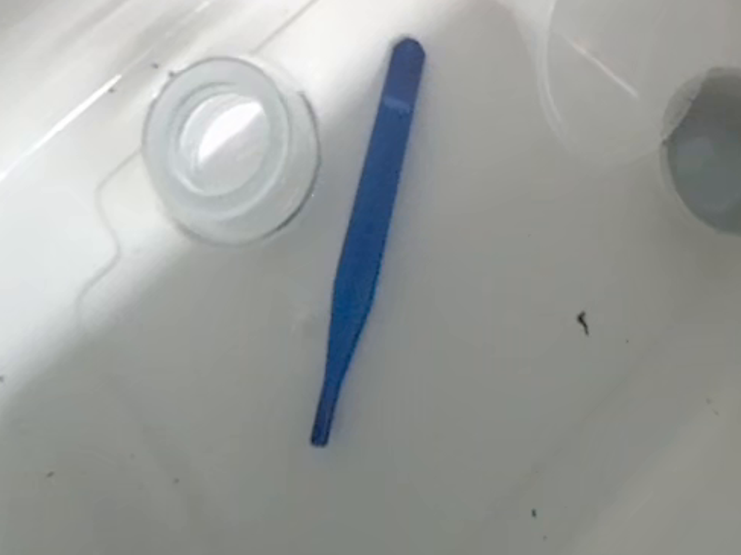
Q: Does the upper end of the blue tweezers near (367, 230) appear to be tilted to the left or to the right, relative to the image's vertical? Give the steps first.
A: Ends: upper (411, 38); lower (318, 446)
Result: right
